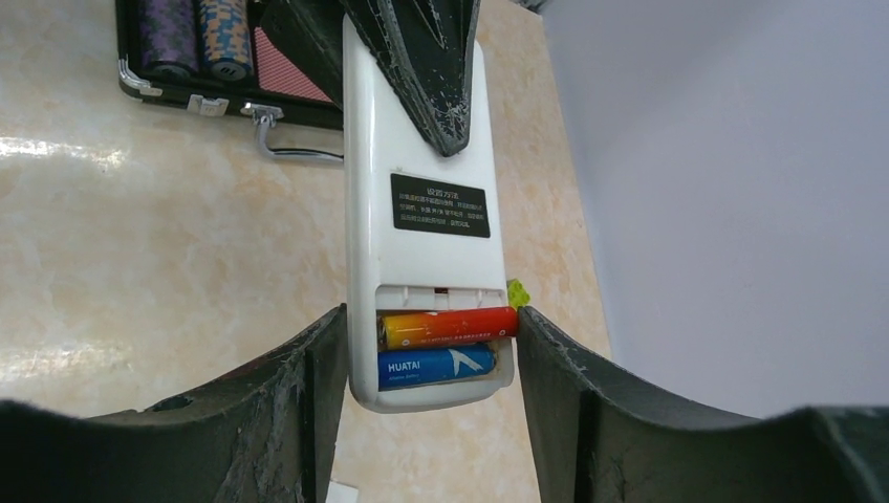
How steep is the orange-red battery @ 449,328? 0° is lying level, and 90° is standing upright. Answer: 11 degrees.
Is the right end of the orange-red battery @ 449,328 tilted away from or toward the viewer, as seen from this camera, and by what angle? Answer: Away by 28 degrees.
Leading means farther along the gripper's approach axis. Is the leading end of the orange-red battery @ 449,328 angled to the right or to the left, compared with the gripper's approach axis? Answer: Right.
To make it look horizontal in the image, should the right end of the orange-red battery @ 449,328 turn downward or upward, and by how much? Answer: Turn it down by 6 degrees.
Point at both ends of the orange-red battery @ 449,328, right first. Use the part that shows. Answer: 518,321 and 379,335
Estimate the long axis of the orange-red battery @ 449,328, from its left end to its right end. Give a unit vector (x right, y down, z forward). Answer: x=0.89, y=-0.02, z=0.45
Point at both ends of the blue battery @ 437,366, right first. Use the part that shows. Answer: 495,360 and 378,371
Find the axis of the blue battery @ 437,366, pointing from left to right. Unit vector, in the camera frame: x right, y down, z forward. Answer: x=0.86, y=0.04, z=0.50
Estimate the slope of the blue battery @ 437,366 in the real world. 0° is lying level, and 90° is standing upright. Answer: 7 degrees.
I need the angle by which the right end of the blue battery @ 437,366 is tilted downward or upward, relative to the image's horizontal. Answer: Up by 6 degrees.
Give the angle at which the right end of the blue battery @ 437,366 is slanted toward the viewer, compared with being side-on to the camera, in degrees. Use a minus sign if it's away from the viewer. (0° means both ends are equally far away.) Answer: -30
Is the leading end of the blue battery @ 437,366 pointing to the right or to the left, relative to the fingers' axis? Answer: Right.
